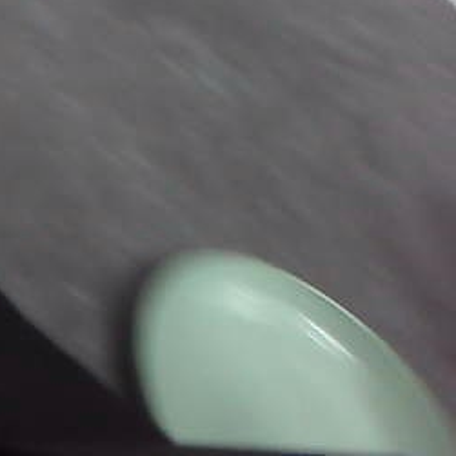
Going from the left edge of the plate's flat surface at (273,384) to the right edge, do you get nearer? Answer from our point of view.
no
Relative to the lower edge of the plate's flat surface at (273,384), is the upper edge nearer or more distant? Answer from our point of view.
more distant
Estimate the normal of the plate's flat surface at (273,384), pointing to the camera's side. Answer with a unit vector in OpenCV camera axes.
[0.54, -0.62, -0.57]
